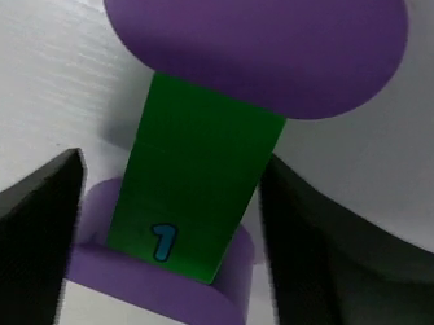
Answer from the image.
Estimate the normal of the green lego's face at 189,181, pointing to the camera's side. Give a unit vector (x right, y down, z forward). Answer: x=-0.09, y=0.55, z=-0.83
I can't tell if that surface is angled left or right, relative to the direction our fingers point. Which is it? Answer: left
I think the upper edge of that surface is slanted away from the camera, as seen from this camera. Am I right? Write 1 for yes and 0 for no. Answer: 0
